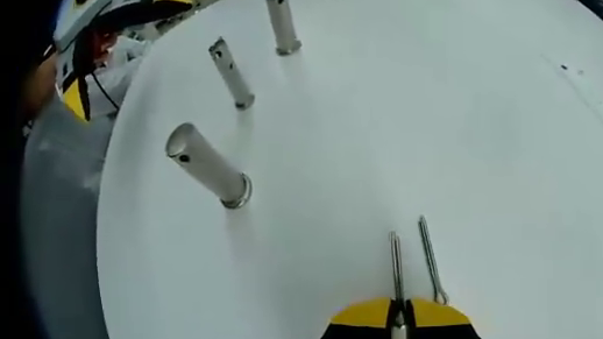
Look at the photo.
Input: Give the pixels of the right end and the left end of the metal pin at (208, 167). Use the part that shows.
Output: (246, 201) and (172, 132)
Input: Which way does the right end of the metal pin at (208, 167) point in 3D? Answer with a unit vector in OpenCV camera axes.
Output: x=0.25, y=0.46, z=0.85
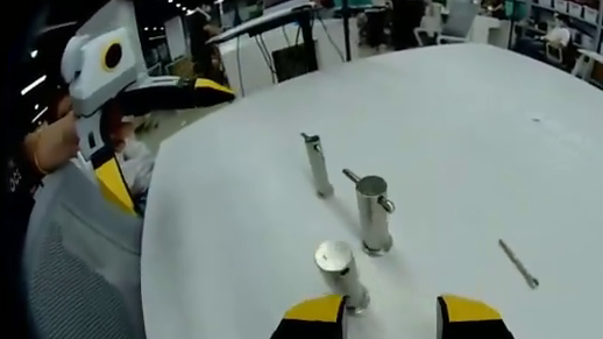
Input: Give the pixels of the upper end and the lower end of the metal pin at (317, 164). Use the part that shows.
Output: (310, 131) and (325, 197)
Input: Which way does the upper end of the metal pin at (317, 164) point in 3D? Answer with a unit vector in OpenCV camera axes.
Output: x=-0.23, y=-0.78, z=-0.59
